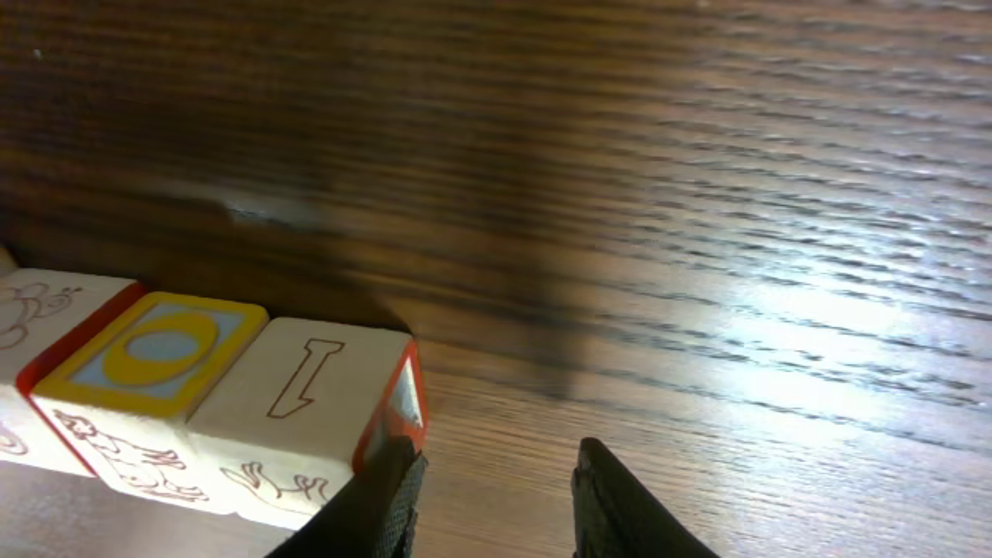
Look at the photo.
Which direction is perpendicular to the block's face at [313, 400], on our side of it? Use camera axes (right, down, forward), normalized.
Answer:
x=0.03, y=-0.79, z=-0.61
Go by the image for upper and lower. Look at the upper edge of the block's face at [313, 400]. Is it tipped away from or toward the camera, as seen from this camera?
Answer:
Away
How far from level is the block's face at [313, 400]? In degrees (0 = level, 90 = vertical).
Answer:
88 deg
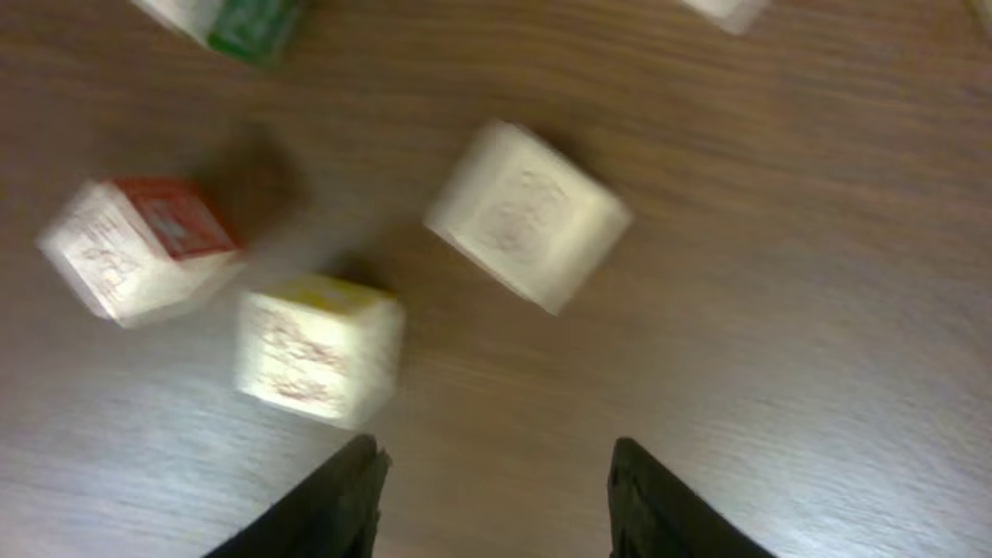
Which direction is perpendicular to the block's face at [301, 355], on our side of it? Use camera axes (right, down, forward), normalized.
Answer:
x=-0.20, y=0.19, z=-0.96
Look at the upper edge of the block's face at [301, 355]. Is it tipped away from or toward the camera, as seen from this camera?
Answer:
Toward
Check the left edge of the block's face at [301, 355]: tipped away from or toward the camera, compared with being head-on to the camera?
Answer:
Away
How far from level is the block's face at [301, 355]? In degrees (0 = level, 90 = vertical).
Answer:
2 deg
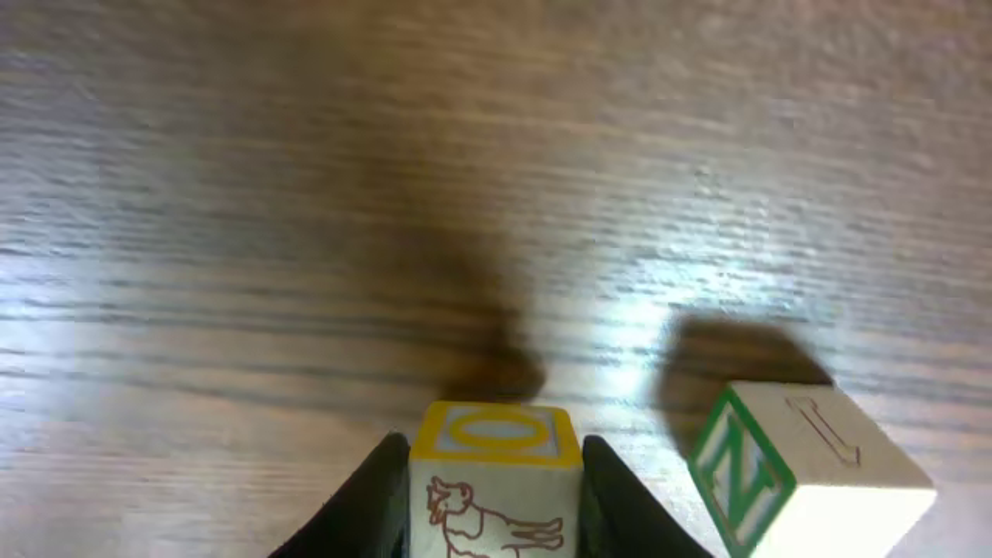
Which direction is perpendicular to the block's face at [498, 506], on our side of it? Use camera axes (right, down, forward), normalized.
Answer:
x=0.01, y=0.07, z=-1.00
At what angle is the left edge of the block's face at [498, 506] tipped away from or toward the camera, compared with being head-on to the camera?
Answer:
Toward by 1 deg
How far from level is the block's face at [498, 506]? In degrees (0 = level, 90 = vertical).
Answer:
25 deg
